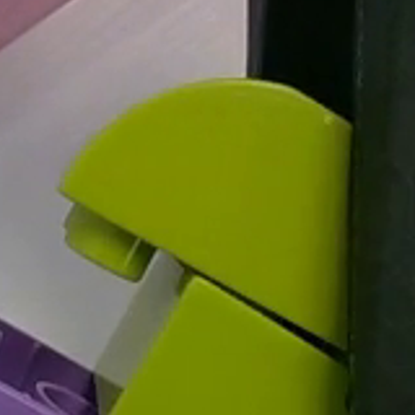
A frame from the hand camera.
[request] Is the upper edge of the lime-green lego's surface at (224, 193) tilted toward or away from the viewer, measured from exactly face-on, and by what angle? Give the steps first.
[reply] Normal (right, down, forward): x=0.04, y=0.04, z=-1.00
Result: Toward by 2 degrees.
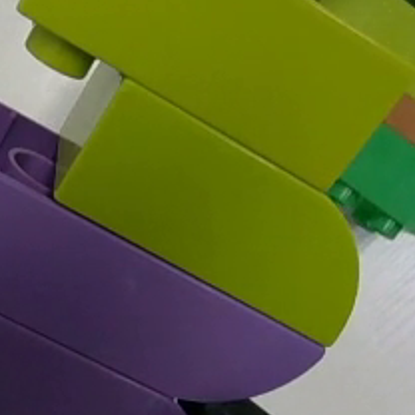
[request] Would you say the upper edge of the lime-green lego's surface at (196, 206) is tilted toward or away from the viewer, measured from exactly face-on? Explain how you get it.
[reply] Normal (right, down, forward): x=0.12, y=0.41, z=-0.90
Result: Toward.
